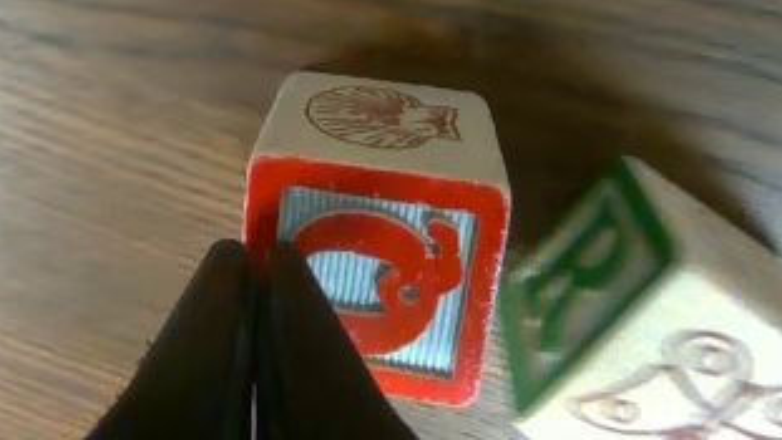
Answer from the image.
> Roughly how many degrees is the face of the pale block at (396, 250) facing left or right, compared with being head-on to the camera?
right by 2 degrees
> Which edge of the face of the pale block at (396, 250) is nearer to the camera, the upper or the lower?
the upper edge
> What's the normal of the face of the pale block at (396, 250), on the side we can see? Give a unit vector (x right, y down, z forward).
(0.03, 0.40, -0.92)
